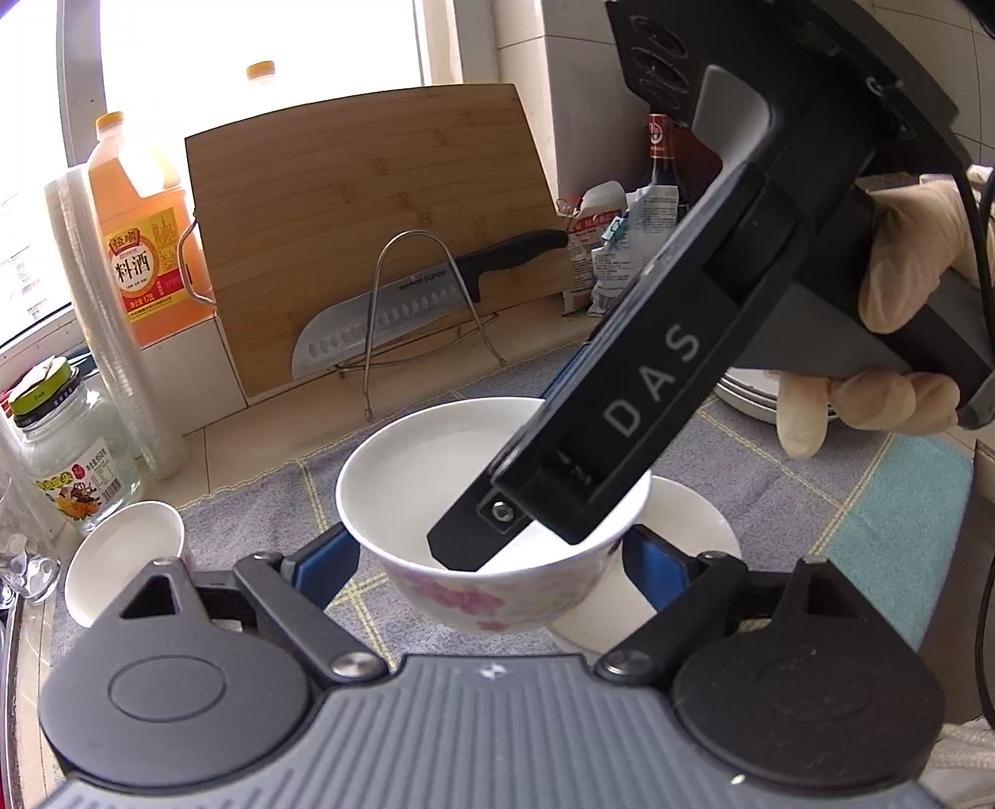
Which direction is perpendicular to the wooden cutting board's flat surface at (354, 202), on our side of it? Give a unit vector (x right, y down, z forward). x=0.46, y=0.08, z=-0.88
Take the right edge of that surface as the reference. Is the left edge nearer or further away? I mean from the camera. Nearer.
